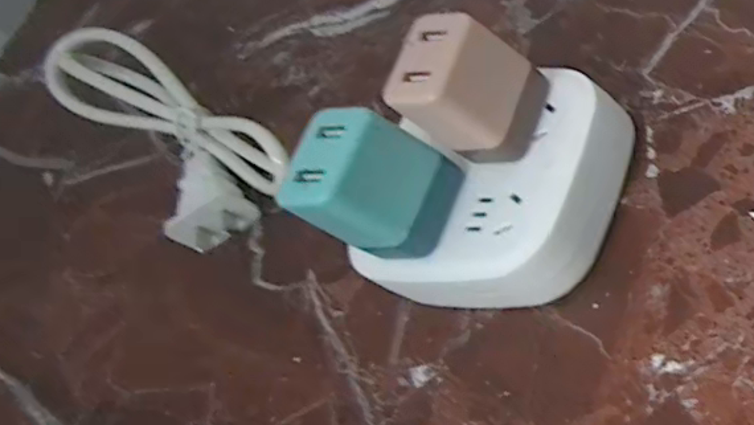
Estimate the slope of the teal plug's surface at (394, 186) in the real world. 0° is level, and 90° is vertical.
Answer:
90 degrees
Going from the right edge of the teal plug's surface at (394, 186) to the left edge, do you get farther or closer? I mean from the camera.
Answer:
closer
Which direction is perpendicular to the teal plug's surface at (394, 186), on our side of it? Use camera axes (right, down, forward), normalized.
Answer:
[0.64, 0.00, -0.77]
